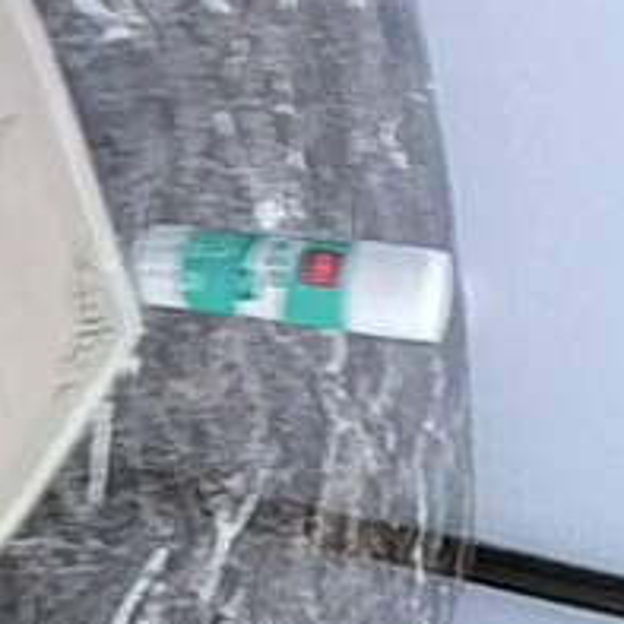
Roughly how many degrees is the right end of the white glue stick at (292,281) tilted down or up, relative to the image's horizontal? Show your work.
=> Ends: right (452,298); left (132,265)
Result: down by 6°
